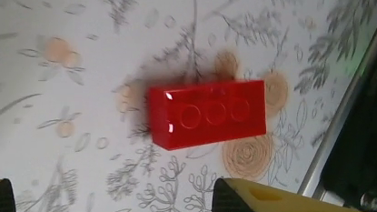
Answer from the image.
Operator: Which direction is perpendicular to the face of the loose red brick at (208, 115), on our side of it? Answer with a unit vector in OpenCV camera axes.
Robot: x=0.51, y=0.16, z=-0.85
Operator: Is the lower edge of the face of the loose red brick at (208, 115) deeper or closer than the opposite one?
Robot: deeper
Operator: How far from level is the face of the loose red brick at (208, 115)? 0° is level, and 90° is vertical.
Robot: 2°
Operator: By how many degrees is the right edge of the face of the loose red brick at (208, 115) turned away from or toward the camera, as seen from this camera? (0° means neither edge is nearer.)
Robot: 34° away
